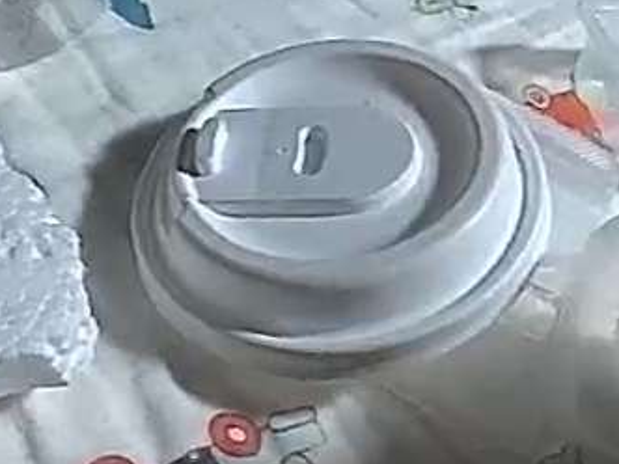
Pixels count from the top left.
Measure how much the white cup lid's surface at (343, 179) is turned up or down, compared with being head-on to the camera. Up by 43 degrees
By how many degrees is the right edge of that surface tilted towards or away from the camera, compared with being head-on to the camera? Towards by 6 degrees
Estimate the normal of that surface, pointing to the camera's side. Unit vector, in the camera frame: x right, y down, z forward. [-0.10, -0.65, -0.75]
